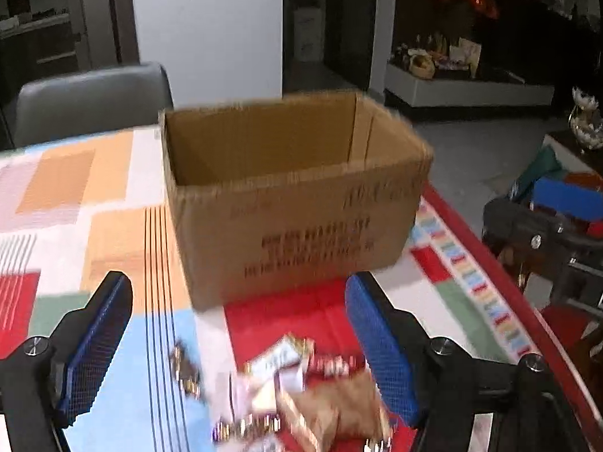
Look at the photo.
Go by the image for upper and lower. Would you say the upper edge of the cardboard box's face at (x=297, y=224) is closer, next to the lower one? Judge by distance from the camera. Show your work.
Normal (right, down, forward): x=0.34, y=0.67, z=-0.66
Result: Yes.

